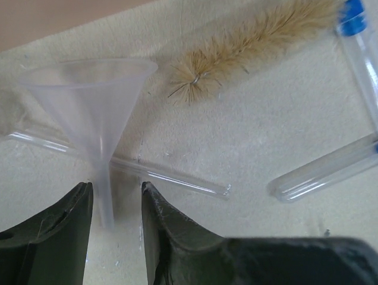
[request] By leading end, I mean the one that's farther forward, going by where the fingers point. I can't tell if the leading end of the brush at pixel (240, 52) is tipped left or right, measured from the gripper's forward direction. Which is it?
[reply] Right.
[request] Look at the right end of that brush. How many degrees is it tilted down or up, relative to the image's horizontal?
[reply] 26° up.
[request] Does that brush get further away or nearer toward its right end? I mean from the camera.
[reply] Further away.
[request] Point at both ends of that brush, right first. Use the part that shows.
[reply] (343, 1) and (165, 89)
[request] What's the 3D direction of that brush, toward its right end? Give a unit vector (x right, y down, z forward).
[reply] [0.89, -0.43, 0.12]
